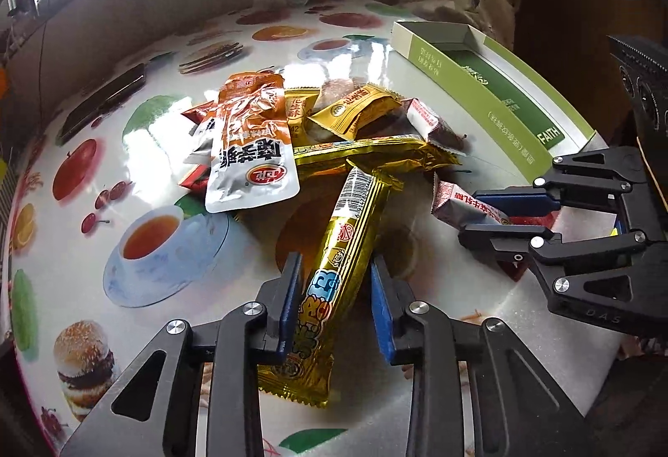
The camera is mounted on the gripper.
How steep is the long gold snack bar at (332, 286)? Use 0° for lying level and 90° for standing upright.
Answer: 4 deg
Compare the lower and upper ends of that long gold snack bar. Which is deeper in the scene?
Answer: the upper end
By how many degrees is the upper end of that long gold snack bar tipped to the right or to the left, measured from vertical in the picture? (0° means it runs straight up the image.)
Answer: to the right by 19 deg
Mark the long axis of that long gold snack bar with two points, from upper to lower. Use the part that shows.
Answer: (370, 168) and (291, 401)
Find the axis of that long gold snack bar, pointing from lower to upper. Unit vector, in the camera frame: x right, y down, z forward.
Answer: (0.31, -0.88, 0.35)
